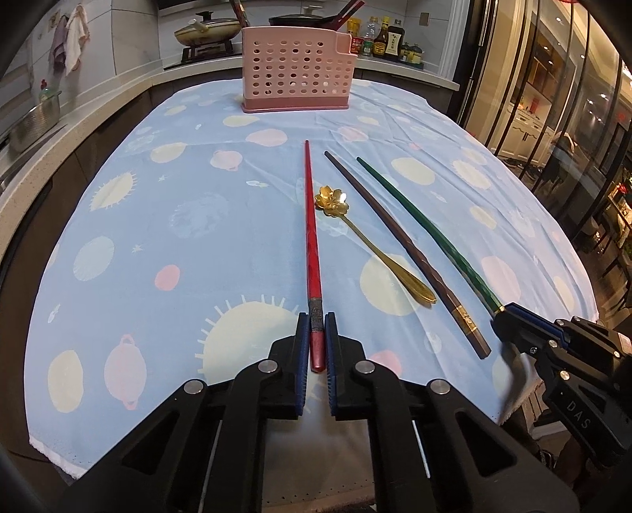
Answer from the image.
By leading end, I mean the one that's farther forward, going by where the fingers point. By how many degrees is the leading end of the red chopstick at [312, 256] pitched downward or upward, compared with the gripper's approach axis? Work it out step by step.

Ends: upper [306, 140]; lower [319, 372]
Axis, lower to upper (right, down, forward): (-0.05, -0.78, 0.62)
Fingers: (-0.01, -0.27, 0.96)
Result: 36 degrees upward

